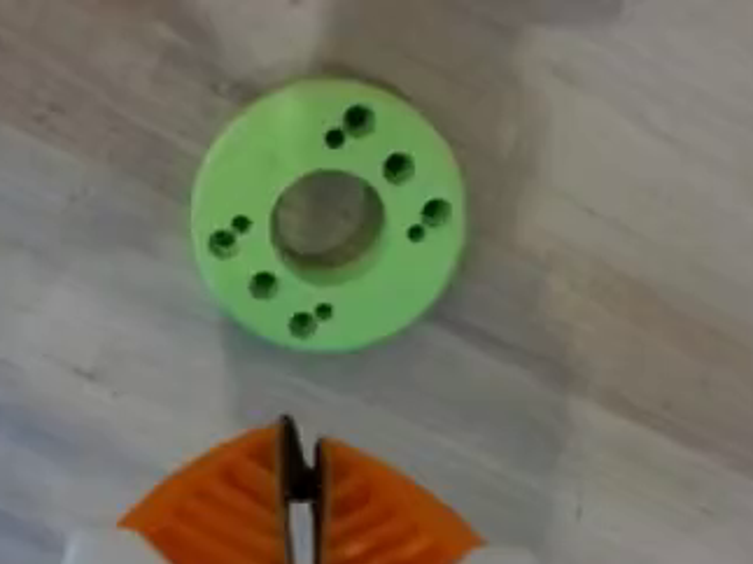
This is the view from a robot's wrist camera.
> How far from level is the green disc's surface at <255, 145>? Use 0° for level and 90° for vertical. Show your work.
Normal (right, down, forward): x=0.11, y=0.34, z=-0.93
Up: x=0.12, y=0.34, z=-0.93
Result: 0 deg.
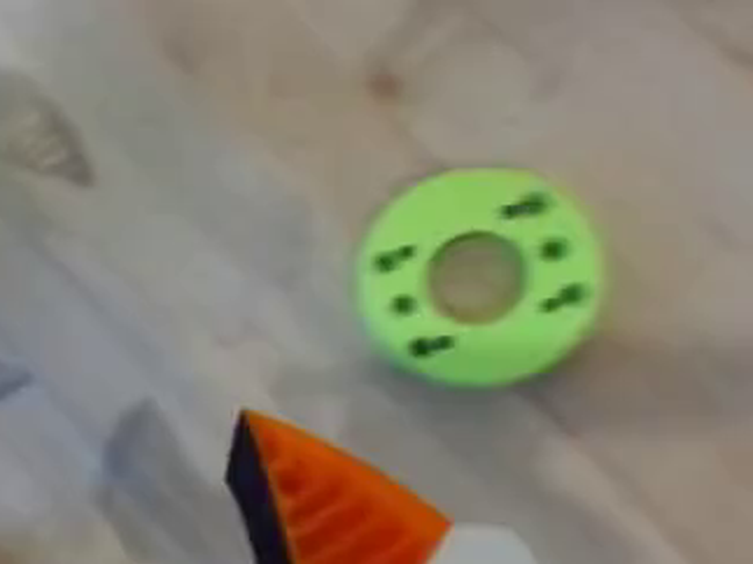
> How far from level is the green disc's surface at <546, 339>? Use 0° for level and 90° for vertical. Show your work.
Normal (right, down, forward): x=0.03, y=-0.06, z=-1.00
Up: x=0.03, y=-0.06, z=-1.00
Result: 0 deg.
